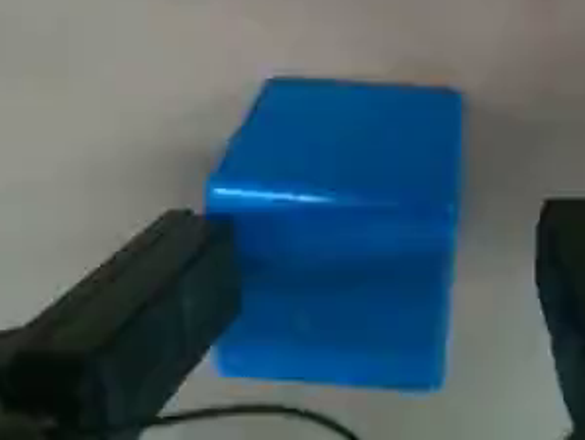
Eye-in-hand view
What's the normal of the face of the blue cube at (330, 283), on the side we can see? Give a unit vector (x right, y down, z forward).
[-0.19, 0.59, -0.78]

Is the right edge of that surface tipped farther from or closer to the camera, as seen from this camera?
closer to the camera

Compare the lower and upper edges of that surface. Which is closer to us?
the upper edge

